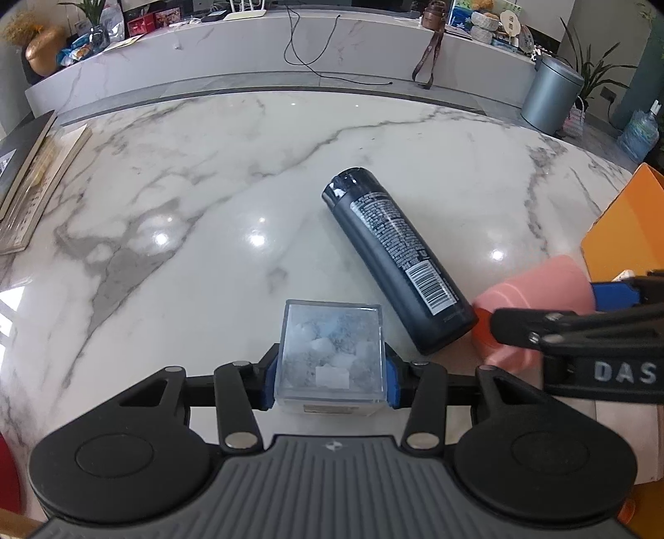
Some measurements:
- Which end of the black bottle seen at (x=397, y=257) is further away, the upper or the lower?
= The upper end.
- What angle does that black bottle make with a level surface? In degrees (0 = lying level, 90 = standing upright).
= 1°.
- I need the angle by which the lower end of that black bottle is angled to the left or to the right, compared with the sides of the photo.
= 34° to the right.
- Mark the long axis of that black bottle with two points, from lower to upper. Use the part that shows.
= (x=452, y=342) and (x=338, y=174)
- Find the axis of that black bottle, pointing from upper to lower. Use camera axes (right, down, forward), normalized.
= x=0.42, y=0.77, z=-0.48
